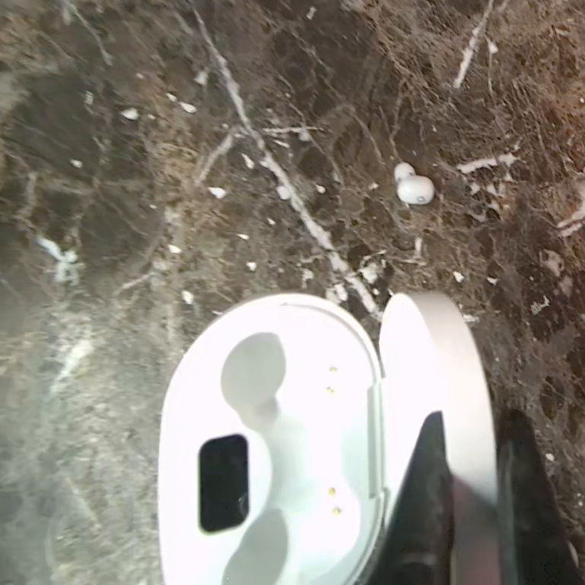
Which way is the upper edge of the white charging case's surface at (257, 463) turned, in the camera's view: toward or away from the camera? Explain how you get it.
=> Normal (right, down, forward): (0.12, 0.10, -0.99)
Result: toward the camera
